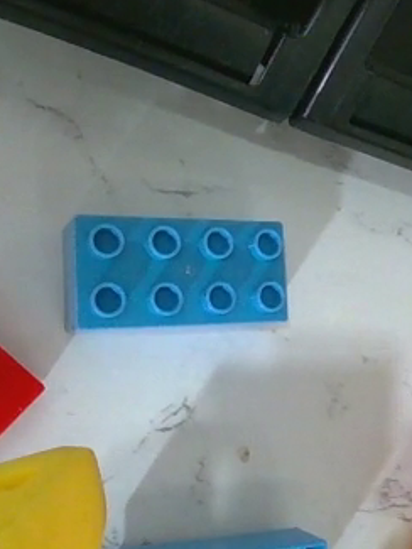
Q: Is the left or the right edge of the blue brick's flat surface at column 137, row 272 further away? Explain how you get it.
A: Normal (right, down, forward): (0.34, -0.13, -0.93)
Result: right
